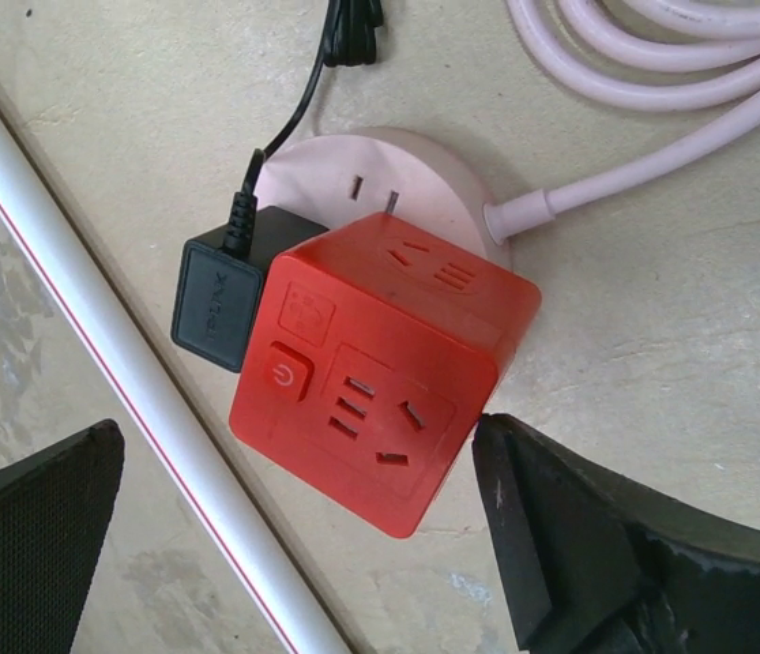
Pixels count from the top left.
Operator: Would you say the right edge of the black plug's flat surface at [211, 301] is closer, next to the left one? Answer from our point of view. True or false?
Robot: True.
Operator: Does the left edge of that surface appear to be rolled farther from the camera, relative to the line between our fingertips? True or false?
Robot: True.
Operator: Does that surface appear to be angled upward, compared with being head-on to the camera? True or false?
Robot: False.
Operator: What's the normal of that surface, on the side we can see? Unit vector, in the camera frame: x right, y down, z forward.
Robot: (-0.36, 0.26, -0.90)
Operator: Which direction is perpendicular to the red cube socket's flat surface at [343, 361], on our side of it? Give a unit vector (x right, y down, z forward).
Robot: (-0.35, 0.31, -0.89)
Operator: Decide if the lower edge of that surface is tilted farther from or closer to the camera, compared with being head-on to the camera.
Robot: Farther from the camera.
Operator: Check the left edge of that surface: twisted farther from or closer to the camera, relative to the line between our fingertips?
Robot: Farther from the camera.
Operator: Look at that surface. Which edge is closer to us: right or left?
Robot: The right edge.
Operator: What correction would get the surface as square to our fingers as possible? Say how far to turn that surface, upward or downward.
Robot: Turn it 28 degrees downward.
